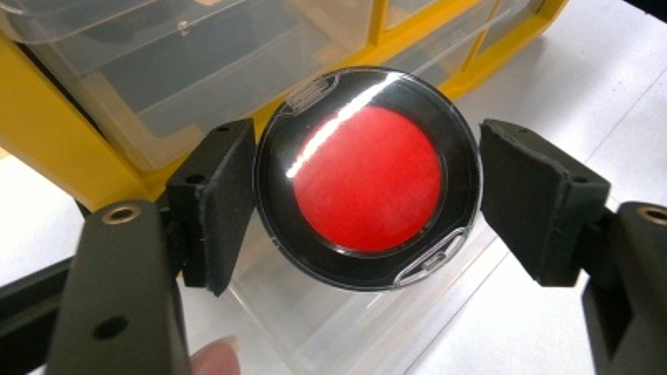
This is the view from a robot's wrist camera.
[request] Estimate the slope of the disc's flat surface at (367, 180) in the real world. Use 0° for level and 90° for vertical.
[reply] 18°.
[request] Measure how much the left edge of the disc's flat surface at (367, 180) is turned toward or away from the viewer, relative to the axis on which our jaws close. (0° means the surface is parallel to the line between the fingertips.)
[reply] 1° toward.
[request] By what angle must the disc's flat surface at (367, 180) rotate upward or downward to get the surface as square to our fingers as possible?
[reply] Turn it 28° down.
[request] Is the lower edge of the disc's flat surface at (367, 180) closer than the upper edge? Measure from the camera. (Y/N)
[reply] Y
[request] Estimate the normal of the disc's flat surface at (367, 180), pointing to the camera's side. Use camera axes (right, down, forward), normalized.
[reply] [-0.01, -0.15, -0.99]
